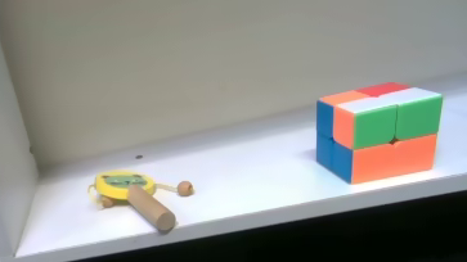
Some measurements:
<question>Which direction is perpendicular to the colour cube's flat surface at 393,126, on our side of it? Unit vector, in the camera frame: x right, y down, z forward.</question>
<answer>x=0.24, y=0.29, z=-0.93</answer>
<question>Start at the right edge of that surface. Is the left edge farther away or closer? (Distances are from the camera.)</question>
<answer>Closer</answer>
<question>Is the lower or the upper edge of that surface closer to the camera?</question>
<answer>The upper edge</answer>
